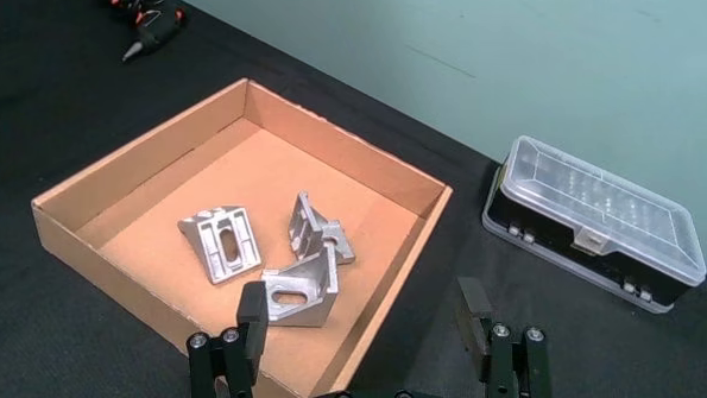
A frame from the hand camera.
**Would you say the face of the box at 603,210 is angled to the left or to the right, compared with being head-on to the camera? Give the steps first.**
Normal (right, down, forward): (0.27, -0.65, -0.71)
Result: To the right

